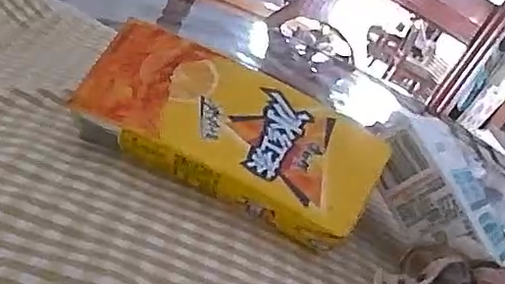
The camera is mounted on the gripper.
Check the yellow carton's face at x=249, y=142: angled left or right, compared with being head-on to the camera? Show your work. Normal (right, down, forward): x=0.14, y=-0.41, z=-0.90
Result: right
